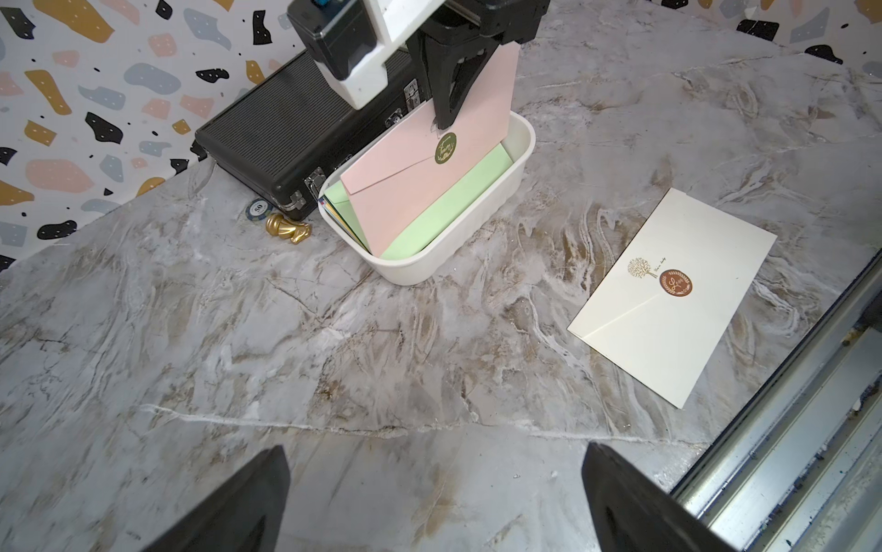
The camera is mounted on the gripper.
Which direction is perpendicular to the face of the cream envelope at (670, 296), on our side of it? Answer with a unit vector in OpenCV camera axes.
(-0.10, -0.49, -0.87)
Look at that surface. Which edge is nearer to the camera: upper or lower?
the lower edge
